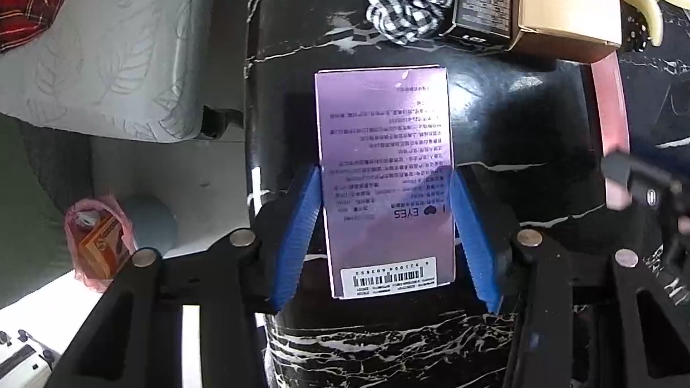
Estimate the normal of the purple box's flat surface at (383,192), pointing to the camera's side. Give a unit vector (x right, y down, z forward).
x=0.04, y=0.27, z=-0.96
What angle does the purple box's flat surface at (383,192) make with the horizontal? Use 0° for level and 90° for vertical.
4 deg
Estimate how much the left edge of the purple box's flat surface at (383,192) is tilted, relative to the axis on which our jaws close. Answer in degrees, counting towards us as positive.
8
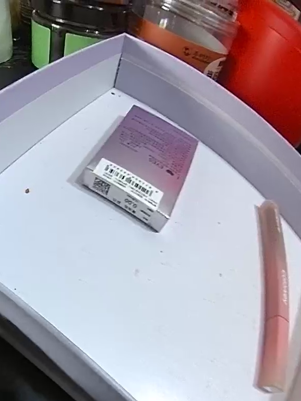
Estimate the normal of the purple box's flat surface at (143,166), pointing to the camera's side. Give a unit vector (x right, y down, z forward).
x=0.38, y=-0.61, z=-0.70
